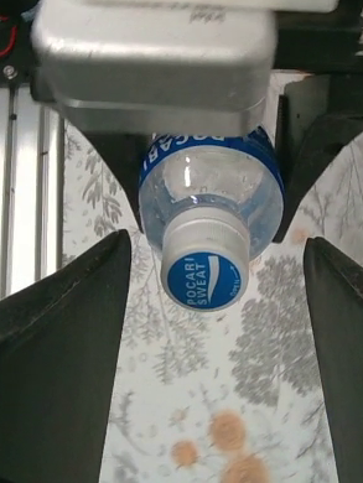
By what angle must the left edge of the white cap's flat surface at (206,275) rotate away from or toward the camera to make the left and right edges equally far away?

turn it 3 deg toward the camera

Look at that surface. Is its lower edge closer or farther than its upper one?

farther

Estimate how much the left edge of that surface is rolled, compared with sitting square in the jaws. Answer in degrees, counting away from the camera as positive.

1

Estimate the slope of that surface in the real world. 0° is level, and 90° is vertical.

44 deg

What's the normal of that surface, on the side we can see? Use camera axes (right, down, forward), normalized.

x=-0.09, y=0.55, z=-0.83

